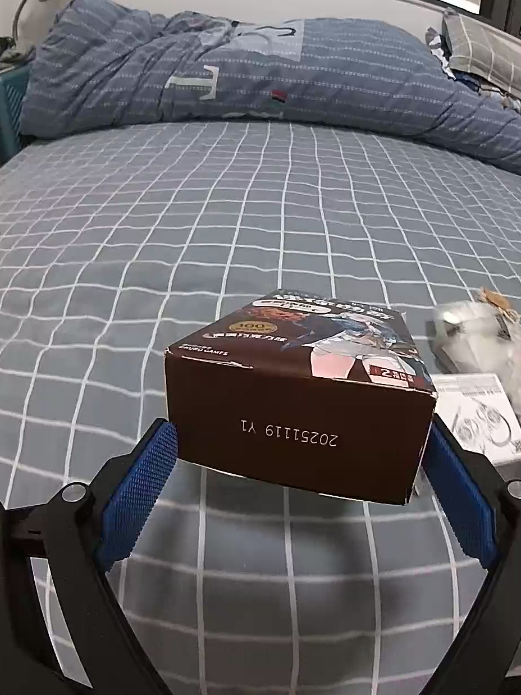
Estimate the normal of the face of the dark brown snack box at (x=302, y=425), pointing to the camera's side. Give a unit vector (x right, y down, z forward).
[-0.28, 0.19, -0.94]
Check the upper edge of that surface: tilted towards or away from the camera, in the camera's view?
towards
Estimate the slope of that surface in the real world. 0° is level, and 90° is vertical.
54 degrees
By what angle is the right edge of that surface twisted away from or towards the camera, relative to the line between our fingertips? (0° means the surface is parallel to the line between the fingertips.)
towards by 11 degrees
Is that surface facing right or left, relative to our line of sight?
left
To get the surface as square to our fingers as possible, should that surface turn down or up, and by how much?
turn it down by 6 degrees
